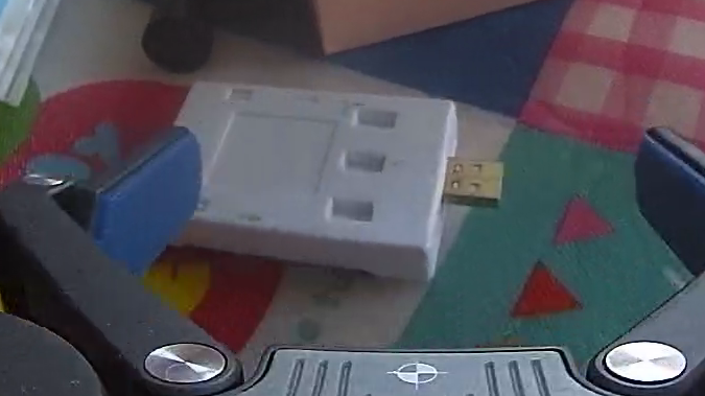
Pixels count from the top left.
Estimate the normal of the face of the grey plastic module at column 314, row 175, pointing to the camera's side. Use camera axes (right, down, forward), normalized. (-0.15, -0.57, -0.81)
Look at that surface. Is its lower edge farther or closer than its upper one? Closer.
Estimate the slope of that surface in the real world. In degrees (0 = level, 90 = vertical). 1 degree.
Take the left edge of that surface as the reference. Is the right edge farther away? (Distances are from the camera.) No.
